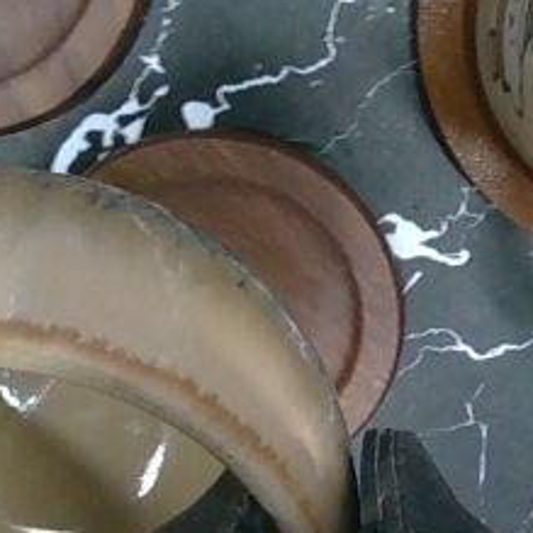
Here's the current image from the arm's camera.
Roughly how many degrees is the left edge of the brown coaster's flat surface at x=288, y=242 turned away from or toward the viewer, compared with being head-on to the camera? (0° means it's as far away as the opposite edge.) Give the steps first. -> Normal (right, down, forward): [-0.09, 0.29, -0.95]
Result: away by 4 degrees
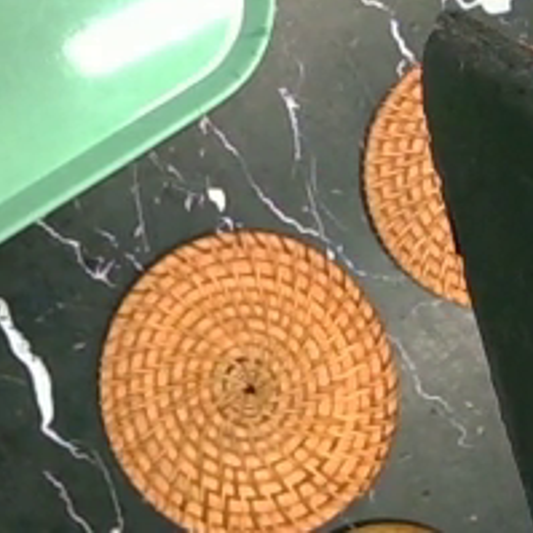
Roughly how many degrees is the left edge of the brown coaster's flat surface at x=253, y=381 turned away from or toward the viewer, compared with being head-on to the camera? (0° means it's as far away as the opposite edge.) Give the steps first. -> Normal (right, down, forward): [0.08, 0.14, -0.99]
Result: toward by 4 degrees
